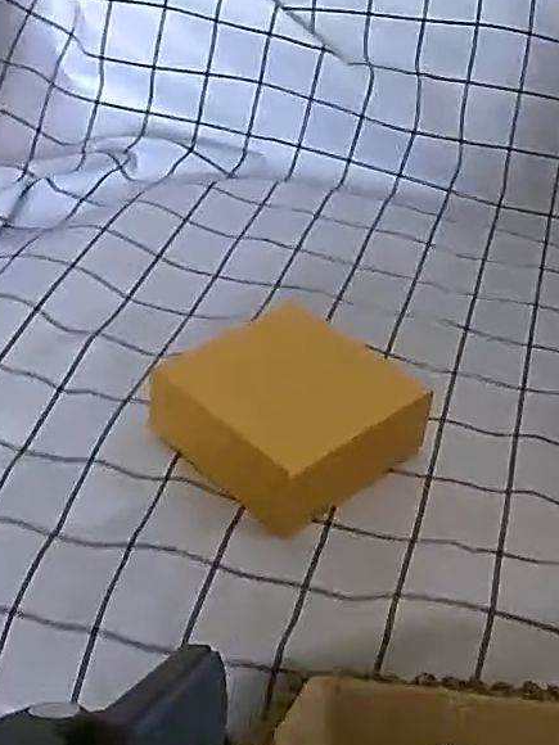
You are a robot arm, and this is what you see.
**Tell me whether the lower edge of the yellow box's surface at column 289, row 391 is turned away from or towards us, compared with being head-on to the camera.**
Towards.

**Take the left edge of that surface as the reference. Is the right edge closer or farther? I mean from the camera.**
Farther.

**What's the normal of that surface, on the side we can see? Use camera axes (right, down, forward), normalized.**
(0.08, -0.78, -0.61)

